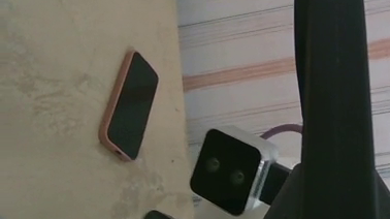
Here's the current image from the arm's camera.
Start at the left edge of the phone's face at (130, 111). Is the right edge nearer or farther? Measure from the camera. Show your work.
Normal (right, down, forward): x=0.89, y=-0.14, z=-0.44
Result: Farther
